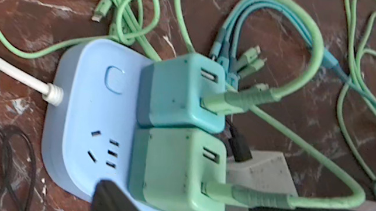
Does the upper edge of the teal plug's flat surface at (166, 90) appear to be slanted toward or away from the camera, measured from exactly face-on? Away.
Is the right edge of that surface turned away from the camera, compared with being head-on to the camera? No.
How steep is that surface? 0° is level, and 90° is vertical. 87°.
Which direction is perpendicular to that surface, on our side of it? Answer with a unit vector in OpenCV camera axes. x=-0.70, y=-0.31, z=-0.65
